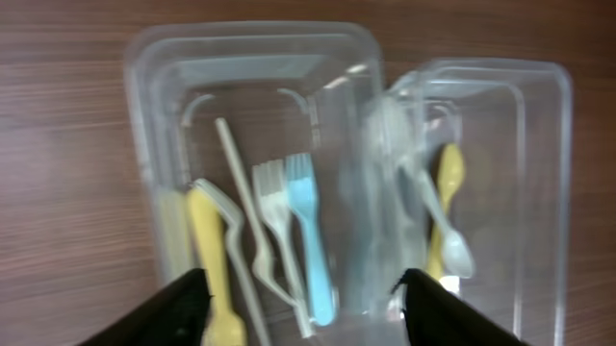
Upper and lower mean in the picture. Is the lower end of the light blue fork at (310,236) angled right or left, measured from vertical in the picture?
Right.
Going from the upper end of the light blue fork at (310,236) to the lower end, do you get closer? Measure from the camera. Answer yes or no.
No.
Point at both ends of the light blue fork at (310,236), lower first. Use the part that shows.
(326,325) and (296,154)
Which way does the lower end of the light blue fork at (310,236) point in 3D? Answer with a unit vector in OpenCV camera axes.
(0.16, 0.98, 0.12)
